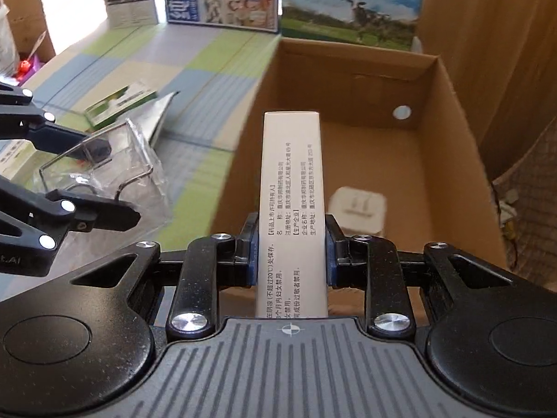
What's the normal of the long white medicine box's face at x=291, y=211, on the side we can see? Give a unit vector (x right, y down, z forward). (-0.07, -0.41, -0.91)
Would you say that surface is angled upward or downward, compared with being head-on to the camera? Up.
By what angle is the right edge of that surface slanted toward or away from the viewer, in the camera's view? Toward by 2 degrees.
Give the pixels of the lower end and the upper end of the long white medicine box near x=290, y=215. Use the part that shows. x=290, y=318 and x=290, y=111
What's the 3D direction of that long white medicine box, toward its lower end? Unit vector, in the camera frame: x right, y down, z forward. (-0.01, 0.91, -0.41)
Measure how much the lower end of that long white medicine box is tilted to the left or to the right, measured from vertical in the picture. 0 degrees.
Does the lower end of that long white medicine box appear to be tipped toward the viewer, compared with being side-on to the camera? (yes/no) Yes.
